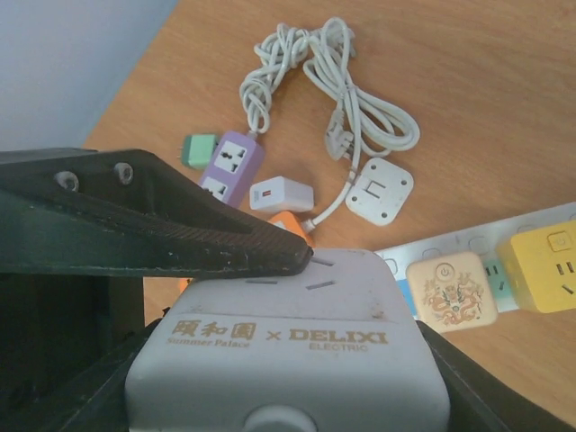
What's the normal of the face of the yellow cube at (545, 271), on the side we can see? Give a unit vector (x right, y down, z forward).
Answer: [-0.35, -0.18, -0.92]
